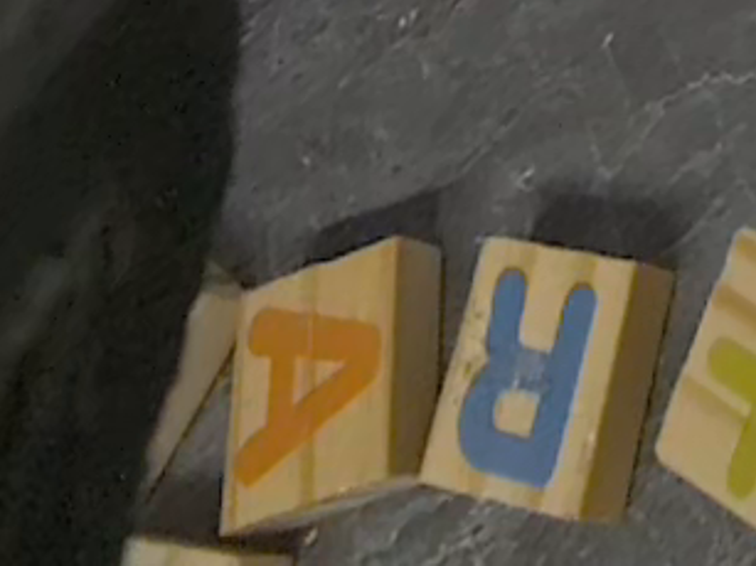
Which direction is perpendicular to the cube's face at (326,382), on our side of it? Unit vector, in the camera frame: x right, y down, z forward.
x=-0.57, y=-0.12, z=-0.81
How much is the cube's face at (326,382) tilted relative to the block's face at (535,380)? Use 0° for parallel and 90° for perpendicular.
0 deg
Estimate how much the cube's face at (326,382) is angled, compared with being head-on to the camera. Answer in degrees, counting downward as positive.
-7
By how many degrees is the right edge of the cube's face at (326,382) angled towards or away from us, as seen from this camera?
36 deg towards
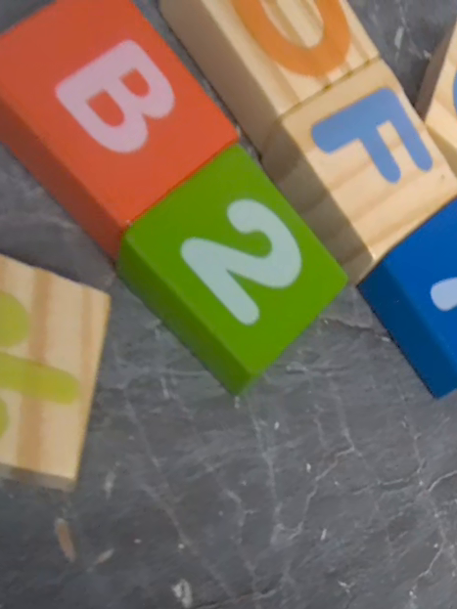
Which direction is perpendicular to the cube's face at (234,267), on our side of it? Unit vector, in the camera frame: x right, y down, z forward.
x=0.23, y=-0.37, z=-0.90
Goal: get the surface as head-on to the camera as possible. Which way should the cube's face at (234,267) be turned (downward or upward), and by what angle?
turn it 25 deg down
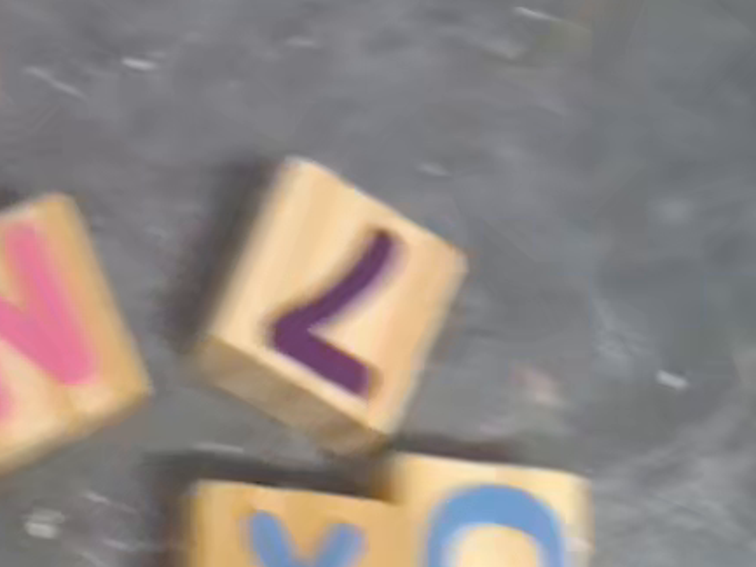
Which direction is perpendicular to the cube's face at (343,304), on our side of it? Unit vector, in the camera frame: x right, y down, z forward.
x=0.42, y=-0.36, z=-0.83
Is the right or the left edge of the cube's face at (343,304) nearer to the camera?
left
